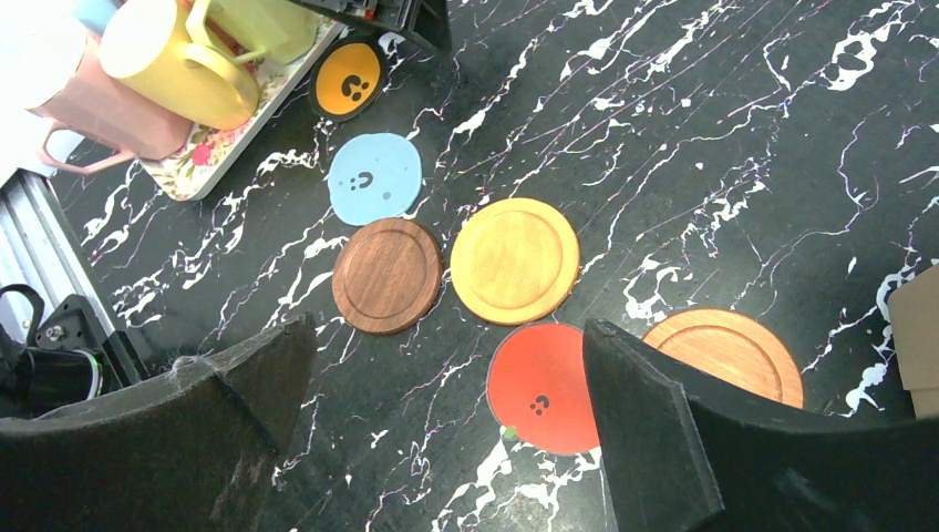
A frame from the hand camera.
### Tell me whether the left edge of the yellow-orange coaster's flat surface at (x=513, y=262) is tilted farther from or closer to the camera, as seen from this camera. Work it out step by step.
Normal (right, down, forward): [-0.32, -0.28, -0.90]
Result: farther

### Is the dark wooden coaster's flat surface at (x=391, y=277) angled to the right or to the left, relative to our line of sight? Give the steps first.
Normal (right, down, forward): [-0.33, -0.28, -0.90]
Result: left

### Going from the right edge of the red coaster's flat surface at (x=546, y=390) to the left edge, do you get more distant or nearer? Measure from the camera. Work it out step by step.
Normal (right, down, forward): [-0.33, -0.27, -0.91]
Result: more distant

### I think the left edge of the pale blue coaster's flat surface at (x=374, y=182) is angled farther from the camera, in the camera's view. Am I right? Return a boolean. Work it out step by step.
Normal (right, down, forward): [-0.31, -0.29, -0.91]
Result: true

